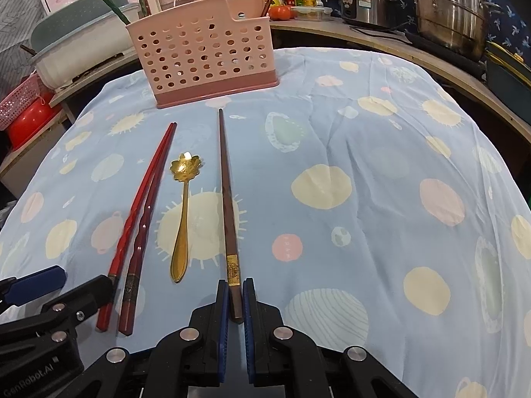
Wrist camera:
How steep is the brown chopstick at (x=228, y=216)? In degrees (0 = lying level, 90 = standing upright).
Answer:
1°
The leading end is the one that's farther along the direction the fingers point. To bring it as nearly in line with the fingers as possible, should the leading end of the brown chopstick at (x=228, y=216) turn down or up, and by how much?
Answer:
Turn it 38° down
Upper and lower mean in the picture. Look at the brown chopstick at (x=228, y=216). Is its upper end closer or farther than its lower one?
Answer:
Farther
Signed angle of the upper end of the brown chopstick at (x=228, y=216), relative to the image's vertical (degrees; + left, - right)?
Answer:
5
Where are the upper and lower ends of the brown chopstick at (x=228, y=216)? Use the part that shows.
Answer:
(x=220, y=108) and (x=237, y=323)
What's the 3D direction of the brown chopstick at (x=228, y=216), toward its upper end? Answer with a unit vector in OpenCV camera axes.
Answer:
[-0.16, -0.71, 0.68]
